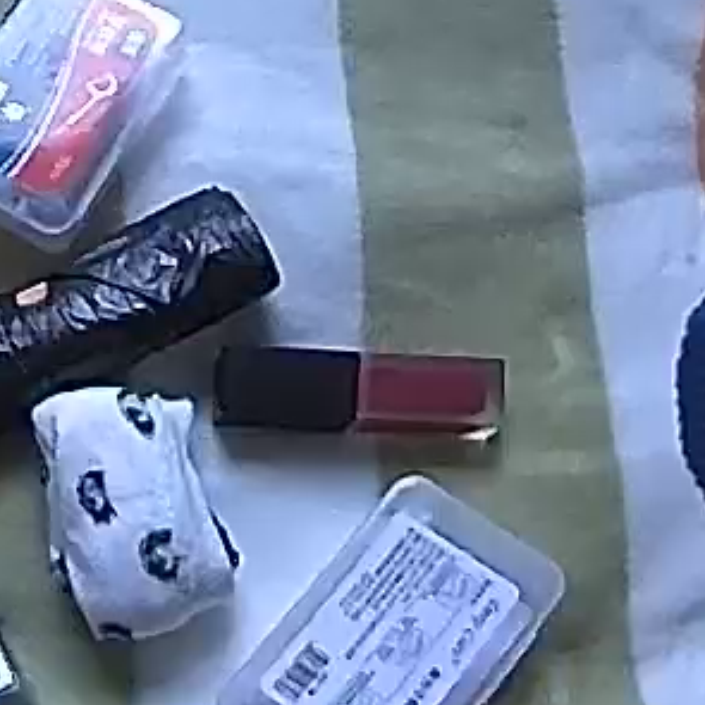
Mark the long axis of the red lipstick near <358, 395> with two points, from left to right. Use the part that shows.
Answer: <212, 385> and <504, 401>
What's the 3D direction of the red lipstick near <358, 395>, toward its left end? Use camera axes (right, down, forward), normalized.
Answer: [-0.99, -0.07, -0.16]
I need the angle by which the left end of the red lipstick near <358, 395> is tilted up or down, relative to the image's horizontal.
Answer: 3 degrees up
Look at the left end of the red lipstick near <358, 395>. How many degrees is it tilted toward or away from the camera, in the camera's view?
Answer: 9 degrees toward the camera
